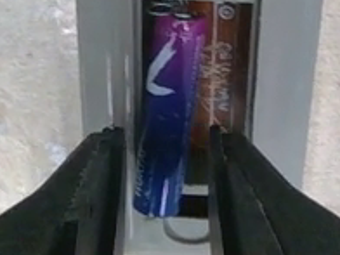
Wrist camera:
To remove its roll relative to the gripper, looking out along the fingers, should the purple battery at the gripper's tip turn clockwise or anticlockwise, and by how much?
Turn it anticlockwise by 8°
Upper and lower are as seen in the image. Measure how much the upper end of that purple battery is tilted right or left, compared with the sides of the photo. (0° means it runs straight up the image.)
Right by 7°
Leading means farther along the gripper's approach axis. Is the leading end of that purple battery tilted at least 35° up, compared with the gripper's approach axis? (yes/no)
Yes
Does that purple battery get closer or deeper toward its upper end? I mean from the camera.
Closer
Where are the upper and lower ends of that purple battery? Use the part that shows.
<180, 14> and <154, 216>
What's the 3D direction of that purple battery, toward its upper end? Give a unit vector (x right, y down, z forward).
x=0.11, y=-0.89, z=-0.45
